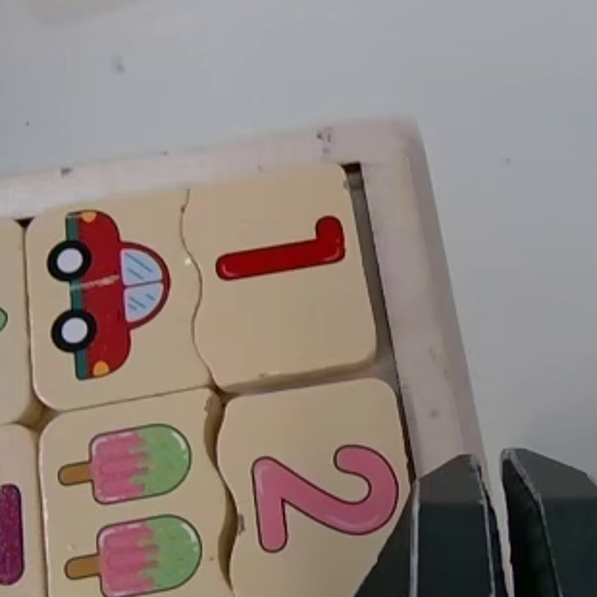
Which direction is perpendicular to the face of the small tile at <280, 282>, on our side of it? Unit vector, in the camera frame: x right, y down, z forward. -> (-0.16, -0.40, -0.90)
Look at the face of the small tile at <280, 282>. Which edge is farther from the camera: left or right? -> the left edge
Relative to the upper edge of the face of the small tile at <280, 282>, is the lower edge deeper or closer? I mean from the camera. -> closer
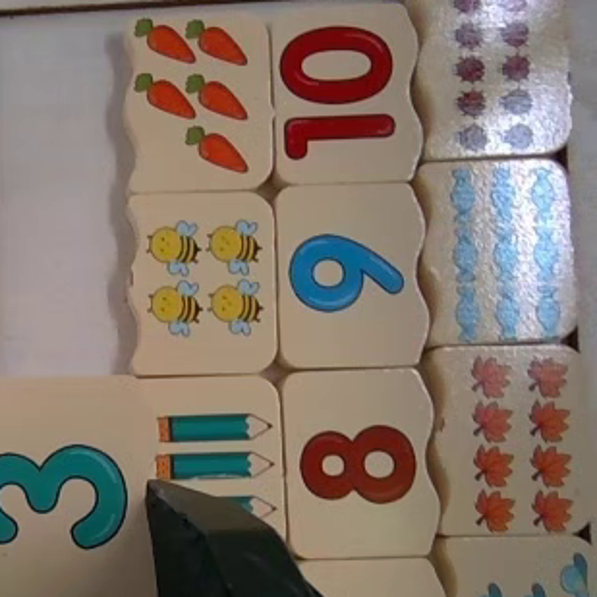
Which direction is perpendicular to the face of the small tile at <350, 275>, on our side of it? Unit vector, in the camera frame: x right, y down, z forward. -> (0.29, -0.21, -0.93)
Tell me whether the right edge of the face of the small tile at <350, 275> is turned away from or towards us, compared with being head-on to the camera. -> away from us
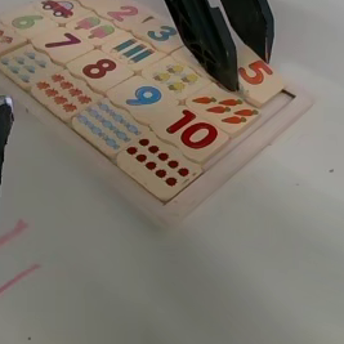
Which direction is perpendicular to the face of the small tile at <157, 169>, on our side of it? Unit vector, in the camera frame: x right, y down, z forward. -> (0.06, -0.62, -0.78)
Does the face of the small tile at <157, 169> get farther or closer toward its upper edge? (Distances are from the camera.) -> farther
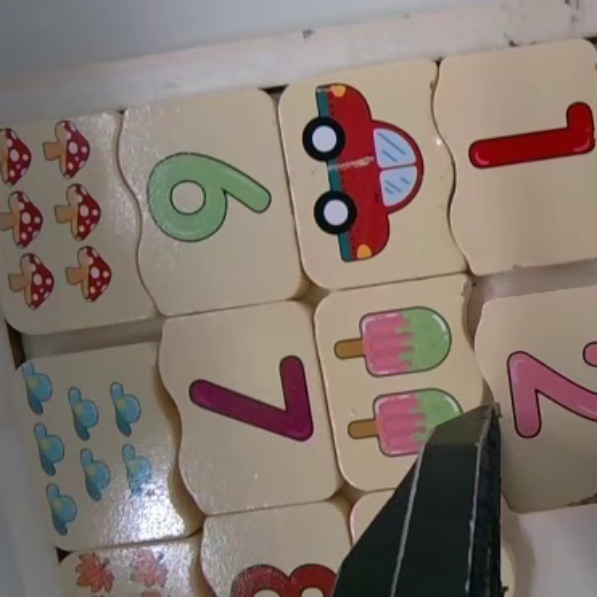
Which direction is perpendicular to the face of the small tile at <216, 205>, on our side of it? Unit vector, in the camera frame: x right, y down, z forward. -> (-0.38, 0.00, -0.93)
